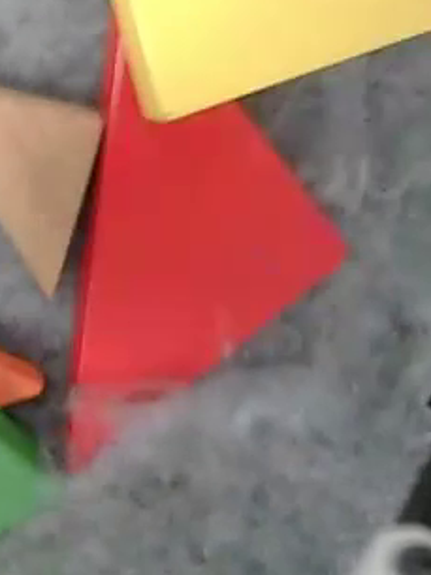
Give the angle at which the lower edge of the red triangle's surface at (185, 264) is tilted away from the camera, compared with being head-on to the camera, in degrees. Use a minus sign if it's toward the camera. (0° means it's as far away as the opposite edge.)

27

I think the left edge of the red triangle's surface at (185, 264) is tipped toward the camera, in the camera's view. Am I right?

Yes.

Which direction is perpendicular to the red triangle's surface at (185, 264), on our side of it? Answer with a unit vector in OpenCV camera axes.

[0.35, 0.44, -0.82]

